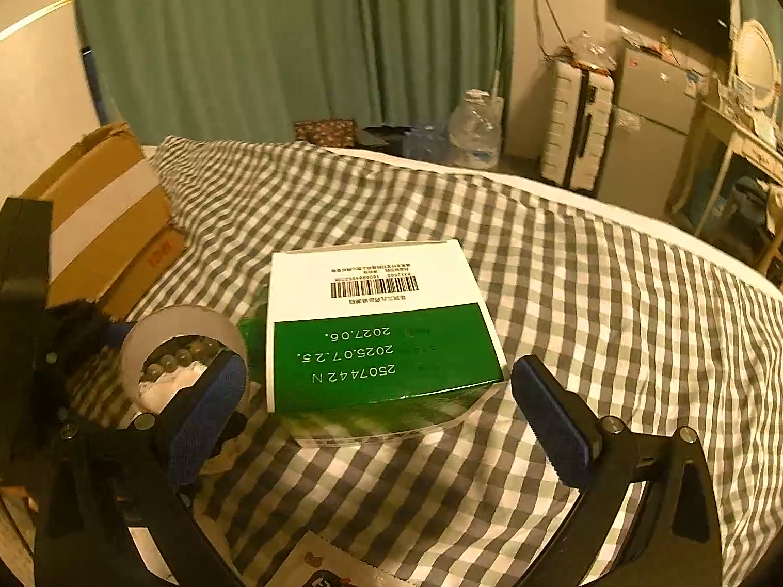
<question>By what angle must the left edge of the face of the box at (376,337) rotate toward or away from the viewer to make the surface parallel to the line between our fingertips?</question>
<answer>turn it away from the viewer by 2°</answer>
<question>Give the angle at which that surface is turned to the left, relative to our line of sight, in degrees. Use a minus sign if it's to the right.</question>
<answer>-2</answer>
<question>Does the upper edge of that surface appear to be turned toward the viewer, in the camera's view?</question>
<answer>no</answer>
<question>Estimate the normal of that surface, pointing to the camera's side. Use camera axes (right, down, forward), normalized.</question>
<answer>[0.07, -0.55, -0.83]</answer>
